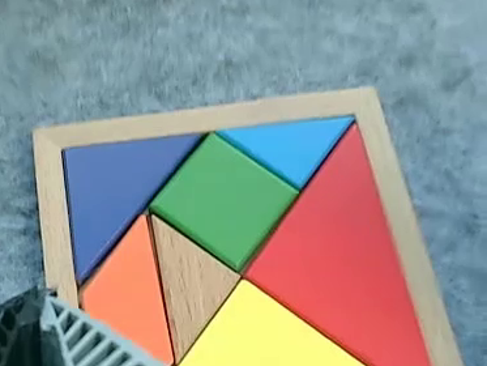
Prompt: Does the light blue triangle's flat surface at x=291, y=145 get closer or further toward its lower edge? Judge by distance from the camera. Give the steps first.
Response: Normal (right, down, forward): [0.19, -0.41, -0.89]
Result: Closer

